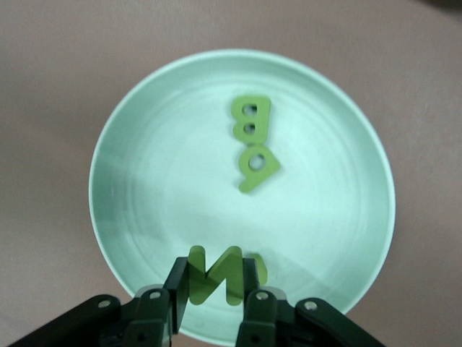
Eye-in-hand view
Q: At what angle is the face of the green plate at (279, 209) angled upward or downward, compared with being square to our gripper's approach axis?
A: 8 degrees downward
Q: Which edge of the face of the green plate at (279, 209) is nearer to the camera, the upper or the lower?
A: the upper edge
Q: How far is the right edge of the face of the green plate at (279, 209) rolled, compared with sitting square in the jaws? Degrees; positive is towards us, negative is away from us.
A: 10
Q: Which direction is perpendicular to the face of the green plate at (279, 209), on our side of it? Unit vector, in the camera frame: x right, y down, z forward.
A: [-0.18, 0.21, -0.96]
